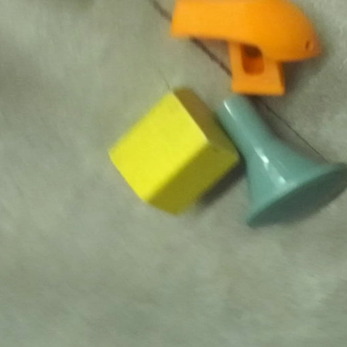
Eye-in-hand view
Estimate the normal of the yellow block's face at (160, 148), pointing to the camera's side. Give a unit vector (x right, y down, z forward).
(-0.46, -0.10, -0.88)
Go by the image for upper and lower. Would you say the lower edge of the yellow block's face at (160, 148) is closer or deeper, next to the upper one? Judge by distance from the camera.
closer
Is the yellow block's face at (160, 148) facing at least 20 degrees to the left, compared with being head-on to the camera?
yes
